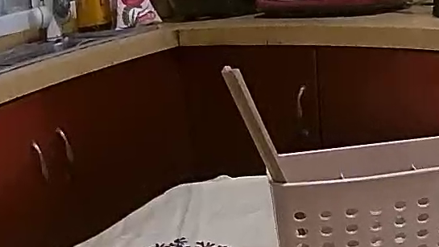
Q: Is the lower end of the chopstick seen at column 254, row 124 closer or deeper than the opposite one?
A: Deeper.
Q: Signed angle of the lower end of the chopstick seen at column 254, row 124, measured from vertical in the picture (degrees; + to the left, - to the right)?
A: -25
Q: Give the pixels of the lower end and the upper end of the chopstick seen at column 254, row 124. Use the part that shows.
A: column 282, row 184 and column 228, row 65
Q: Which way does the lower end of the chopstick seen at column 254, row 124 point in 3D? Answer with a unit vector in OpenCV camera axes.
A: (0.39, 0.75, 0.54)
